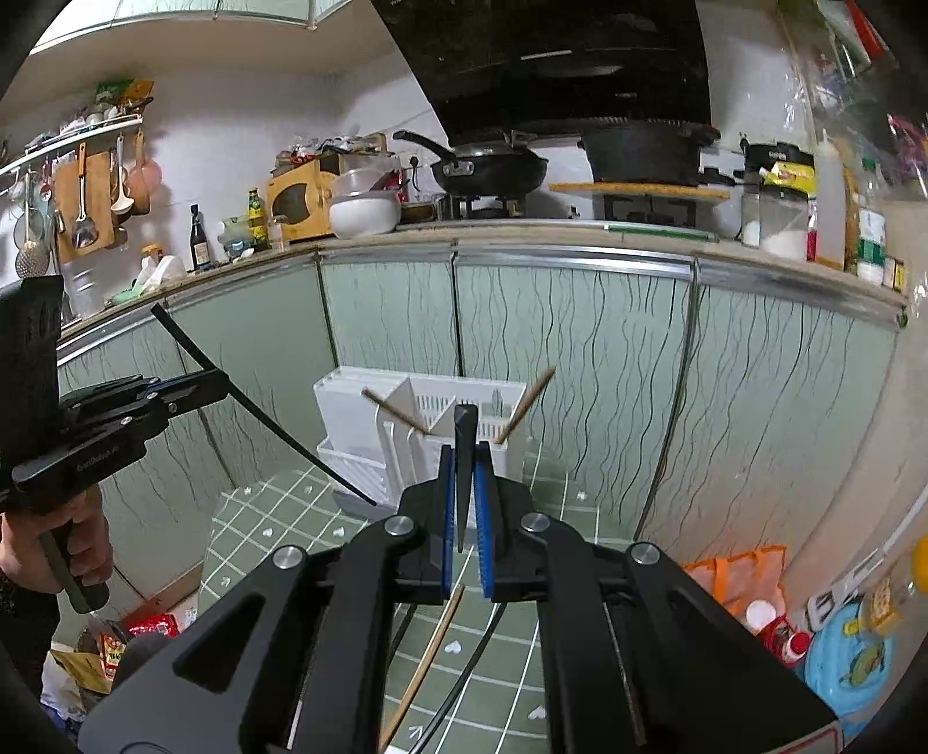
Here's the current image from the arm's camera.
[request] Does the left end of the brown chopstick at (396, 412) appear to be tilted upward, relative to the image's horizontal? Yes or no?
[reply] Yes
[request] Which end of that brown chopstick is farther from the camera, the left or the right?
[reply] Right
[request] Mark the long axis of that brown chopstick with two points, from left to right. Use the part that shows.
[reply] (362, 390) and (430, 434)
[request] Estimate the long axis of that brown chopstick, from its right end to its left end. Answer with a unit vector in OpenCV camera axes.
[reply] [-0.66, -0.53, -0.53]
